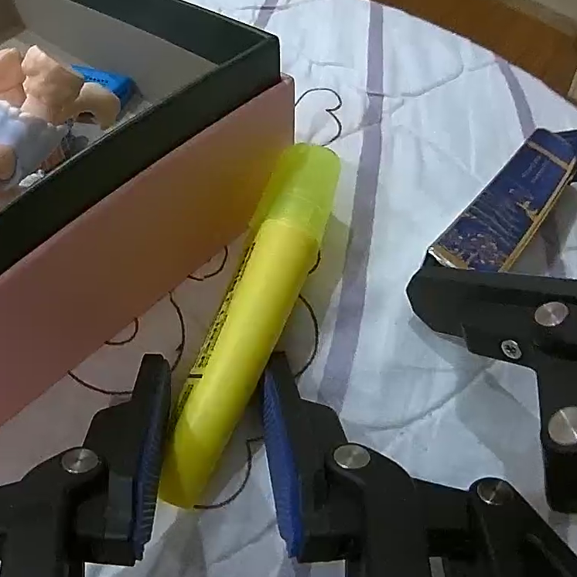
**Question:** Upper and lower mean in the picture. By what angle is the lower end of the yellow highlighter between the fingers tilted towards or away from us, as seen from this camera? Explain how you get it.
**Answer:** Ends: lower (x=167, y=501); upper (x=319, y=145)
Axis, upper to lower (right, down, forward): (-0.34, 0.88, -0.33)
Result: towards by 16 degrees

